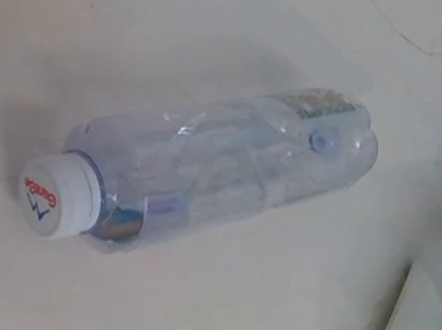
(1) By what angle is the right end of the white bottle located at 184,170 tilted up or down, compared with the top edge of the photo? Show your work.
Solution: Ends: right 373,129; left 21,205
Result: Up by 12°.
